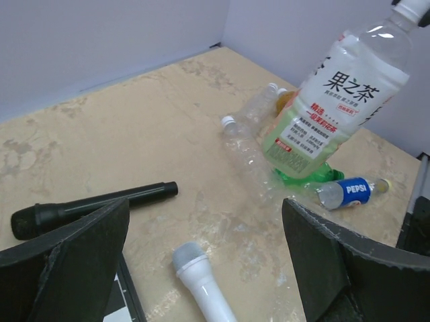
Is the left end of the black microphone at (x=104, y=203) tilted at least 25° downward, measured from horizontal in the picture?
Nope.

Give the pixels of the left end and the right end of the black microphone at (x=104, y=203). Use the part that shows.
(x=11, y=225) and (x=177, y=185)

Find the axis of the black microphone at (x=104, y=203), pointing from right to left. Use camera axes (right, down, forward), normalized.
x=-0.85, y=0.17, z=-0.50

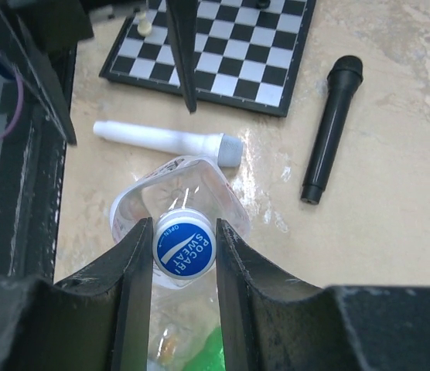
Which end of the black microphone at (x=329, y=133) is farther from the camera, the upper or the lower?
The upper end.

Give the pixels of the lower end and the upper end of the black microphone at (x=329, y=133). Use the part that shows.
(x=309, y=203) and (x=351, y=55)

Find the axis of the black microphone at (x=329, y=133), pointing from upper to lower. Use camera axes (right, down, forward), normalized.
x=-0.33, y=0.92, z=-0.23

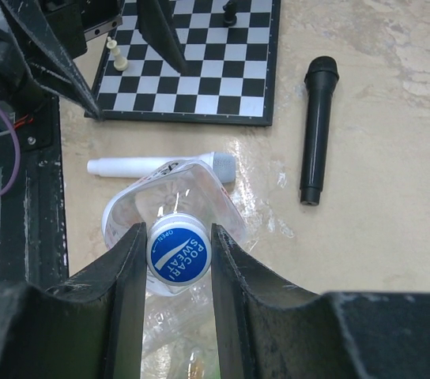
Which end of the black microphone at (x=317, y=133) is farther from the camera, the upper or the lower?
The upper end.

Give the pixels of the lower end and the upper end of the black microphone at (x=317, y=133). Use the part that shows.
(x=309, y=204) and (x=325, y=56)

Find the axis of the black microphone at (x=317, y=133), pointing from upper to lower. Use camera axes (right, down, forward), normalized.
x=-0.18, y=0.95, z=-0.26

